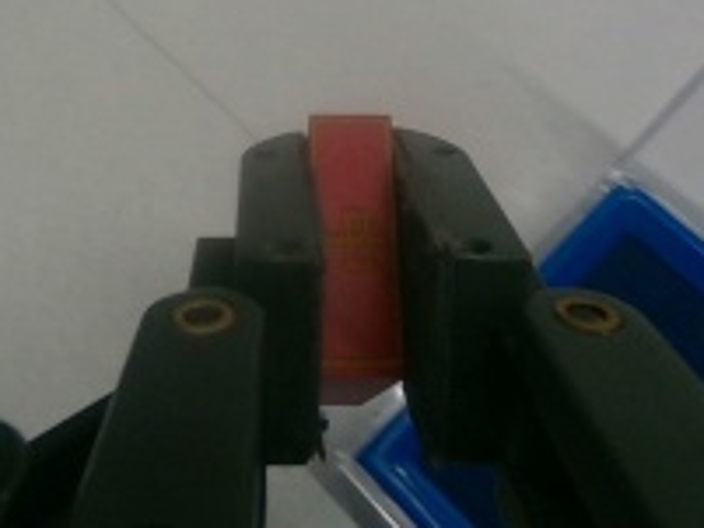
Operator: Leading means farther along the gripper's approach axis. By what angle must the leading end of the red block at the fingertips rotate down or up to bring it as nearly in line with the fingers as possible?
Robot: turn it down by 44°
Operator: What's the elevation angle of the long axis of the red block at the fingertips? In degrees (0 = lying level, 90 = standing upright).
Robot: 1°
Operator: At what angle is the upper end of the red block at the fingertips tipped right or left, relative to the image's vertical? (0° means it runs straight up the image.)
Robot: left by 4°
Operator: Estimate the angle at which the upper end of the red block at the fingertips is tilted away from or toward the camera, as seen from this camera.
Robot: away from the camera by 21°
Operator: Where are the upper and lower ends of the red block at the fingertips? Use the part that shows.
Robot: (349, 115) and (370, 403)
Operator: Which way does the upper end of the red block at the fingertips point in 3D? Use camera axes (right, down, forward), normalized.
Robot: (-0.06, -0.94, 0.34)
